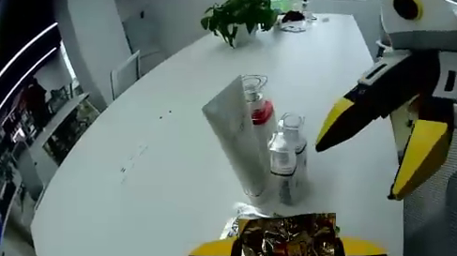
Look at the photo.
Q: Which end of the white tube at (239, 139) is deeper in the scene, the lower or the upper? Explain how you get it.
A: Ends: lower (263, 193); upper (218, 83)
Axis, upper to lower (right, down, forward): (0.33, 0.77, 0.55)
Result: The lower end
